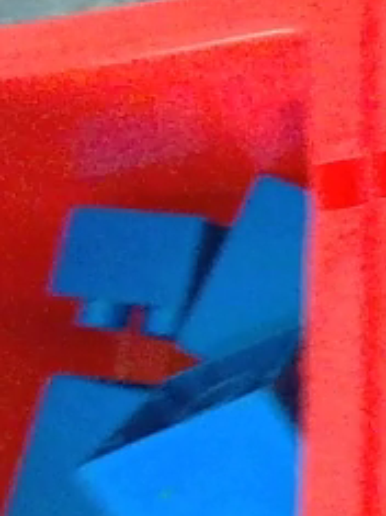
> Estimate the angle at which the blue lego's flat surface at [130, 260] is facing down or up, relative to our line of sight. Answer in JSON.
{"direction": "up", "degrees": 14}
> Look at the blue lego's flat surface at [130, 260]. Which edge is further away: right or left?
Left
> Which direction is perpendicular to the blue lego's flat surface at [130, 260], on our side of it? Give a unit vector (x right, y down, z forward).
(-0.62, -0.19, -0.77)
